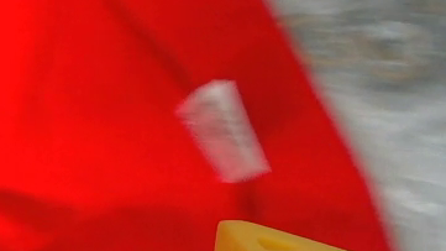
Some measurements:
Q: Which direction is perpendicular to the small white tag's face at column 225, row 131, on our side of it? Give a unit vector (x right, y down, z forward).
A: [-0.01, -0.05, -1.00]
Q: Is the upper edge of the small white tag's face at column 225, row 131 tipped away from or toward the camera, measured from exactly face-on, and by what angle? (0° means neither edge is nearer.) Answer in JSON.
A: {"direction": "away", "degrees": 2}
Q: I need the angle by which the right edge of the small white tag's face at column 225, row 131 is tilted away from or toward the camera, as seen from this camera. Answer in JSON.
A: {"direction": "none", "degrees": 0}
